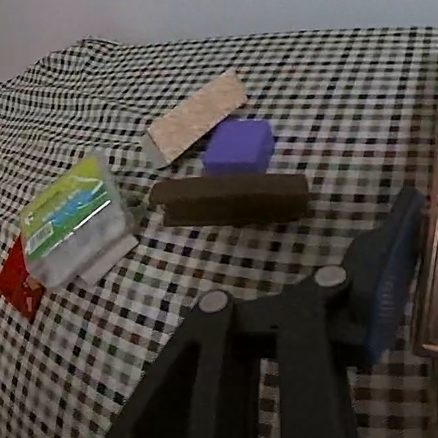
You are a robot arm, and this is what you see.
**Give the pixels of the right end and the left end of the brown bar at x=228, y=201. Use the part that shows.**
x=309, y=196 and x=149, y=203

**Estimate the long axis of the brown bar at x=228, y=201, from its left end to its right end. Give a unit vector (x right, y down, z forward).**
x=0.92, y=-0.06, z=-0.39

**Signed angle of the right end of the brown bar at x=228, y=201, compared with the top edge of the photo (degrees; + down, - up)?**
-2

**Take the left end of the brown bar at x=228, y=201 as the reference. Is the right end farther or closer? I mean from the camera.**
Closer

